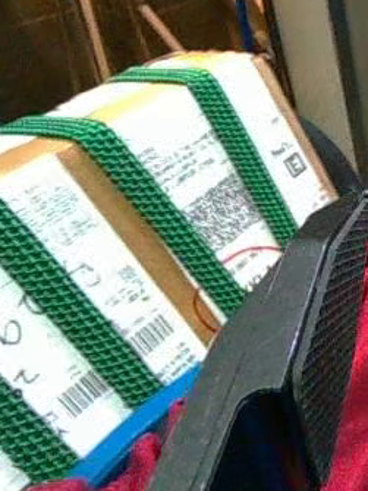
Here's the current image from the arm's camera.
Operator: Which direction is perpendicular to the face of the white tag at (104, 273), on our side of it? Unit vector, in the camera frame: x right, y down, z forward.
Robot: x=0.41, y=-0.04, z=-0.91
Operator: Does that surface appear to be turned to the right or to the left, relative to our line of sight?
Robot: To the right
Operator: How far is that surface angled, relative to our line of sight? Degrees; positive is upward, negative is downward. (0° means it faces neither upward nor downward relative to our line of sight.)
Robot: 1
